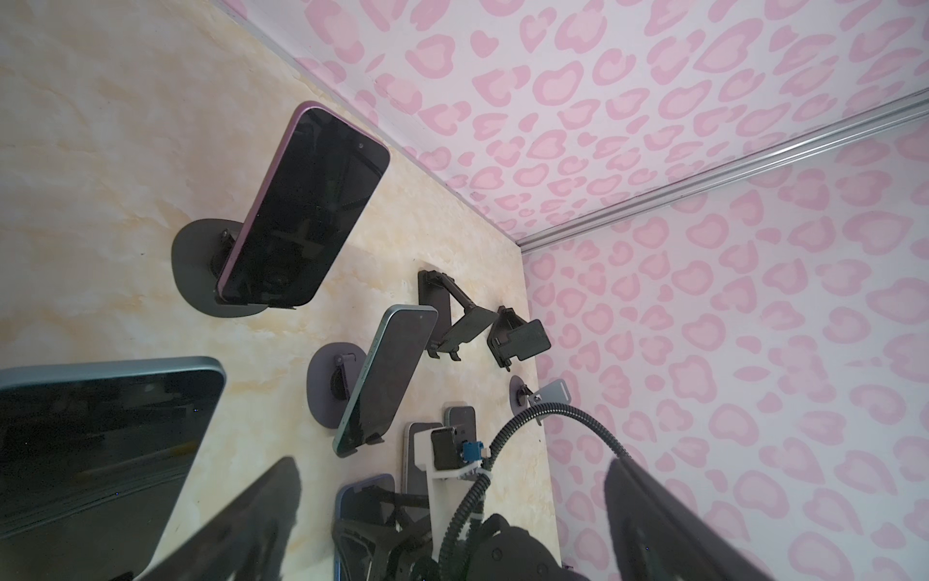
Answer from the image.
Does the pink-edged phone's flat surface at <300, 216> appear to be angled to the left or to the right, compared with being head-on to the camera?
right

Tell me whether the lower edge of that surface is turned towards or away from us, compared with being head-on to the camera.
away

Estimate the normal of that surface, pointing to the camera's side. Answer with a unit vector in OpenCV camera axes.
(0.60, 0.66, -0.45)

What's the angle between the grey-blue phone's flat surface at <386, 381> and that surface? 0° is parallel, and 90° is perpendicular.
15 degrees

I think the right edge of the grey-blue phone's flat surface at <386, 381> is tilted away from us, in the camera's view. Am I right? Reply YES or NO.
YES

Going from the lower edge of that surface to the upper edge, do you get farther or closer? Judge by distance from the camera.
closer

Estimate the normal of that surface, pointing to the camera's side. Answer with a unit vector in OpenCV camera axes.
(0.75, 0.45, -0.48)

